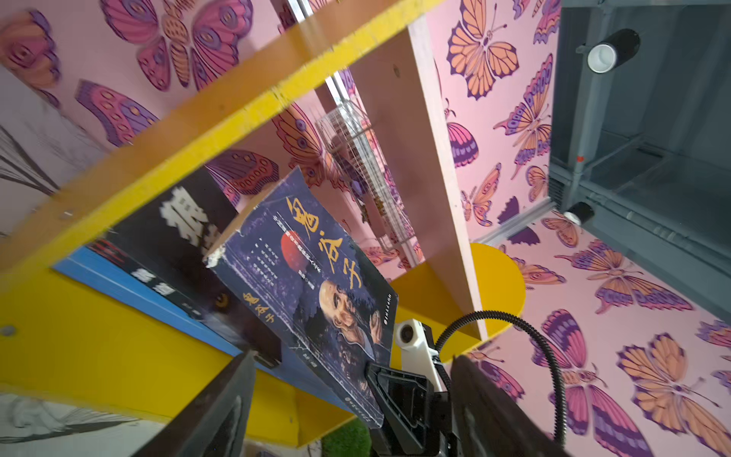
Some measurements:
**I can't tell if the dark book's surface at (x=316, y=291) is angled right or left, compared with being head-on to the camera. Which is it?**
right

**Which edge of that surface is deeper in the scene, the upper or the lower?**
upper

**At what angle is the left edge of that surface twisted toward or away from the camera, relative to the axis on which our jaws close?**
toward by 56°

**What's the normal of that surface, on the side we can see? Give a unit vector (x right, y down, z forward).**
x=0.86, y=-0.32, z=-0.41

